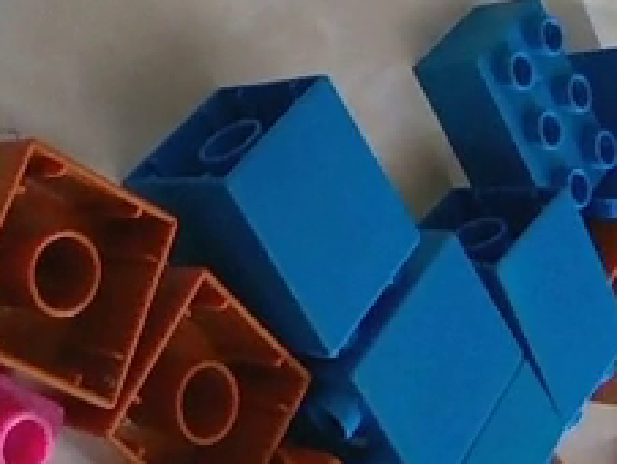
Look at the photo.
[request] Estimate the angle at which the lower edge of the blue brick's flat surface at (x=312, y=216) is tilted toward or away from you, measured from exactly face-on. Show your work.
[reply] Normal (right, down, forward): x=0.68, y=0.01, z=-0.74
Result: 0°
